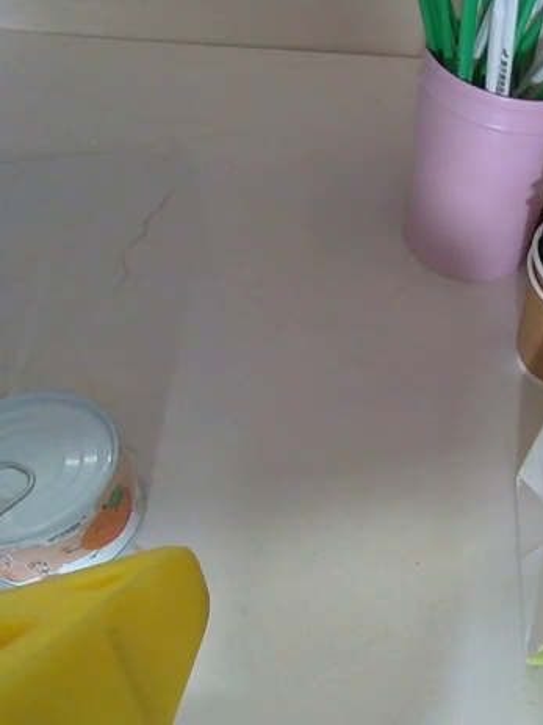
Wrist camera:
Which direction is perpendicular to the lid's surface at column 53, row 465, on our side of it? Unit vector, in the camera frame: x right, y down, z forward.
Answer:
(-0.08, -0.54, -0.84)
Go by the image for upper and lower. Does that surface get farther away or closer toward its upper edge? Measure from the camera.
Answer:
Farther away.
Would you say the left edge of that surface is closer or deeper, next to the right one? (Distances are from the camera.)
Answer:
Deeper.
